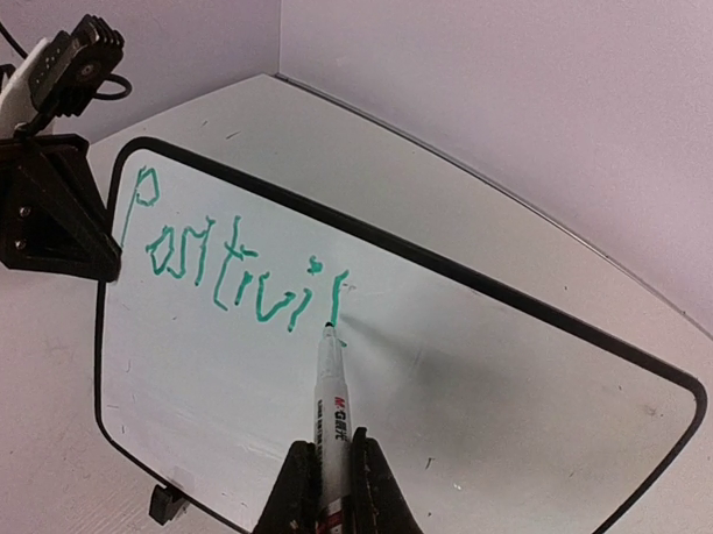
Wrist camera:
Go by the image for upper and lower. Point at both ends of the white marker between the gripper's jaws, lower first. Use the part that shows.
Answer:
(336, 533) and (329, 322)
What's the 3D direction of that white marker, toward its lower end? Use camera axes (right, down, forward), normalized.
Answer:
[0.08, 0.33, -0.94]
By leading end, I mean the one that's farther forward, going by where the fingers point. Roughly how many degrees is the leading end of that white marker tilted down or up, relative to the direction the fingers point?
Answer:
Down by 8 degrees.
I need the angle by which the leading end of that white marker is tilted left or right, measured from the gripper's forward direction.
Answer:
Left by 1 degree.
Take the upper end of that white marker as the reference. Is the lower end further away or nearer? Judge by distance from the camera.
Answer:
Nearer.
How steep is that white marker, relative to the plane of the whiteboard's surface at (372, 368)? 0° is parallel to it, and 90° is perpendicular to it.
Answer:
69 degrees.
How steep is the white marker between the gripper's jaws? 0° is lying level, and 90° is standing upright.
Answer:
30 degrees.
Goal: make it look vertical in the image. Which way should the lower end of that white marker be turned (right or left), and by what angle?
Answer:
Turn it left by 2 degrees.
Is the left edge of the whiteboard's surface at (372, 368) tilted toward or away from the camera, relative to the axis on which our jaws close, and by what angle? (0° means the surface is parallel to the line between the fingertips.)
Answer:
Away from the camera by 20 degrees.
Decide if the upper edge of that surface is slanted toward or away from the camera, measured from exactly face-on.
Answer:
Toward the camera.
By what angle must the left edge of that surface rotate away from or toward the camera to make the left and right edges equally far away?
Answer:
Turn it toward the camera by 16 degrees.
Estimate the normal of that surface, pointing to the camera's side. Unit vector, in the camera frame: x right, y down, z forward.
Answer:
[-0.28, 0.24, -0.93]
